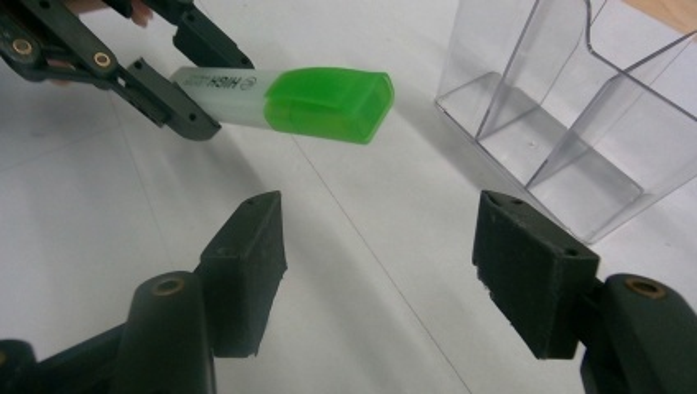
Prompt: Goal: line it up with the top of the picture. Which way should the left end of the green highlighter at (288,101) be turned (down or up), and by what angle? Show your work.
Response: Ends: left (173,88); right (391,113)
Result: turn it down by 6°

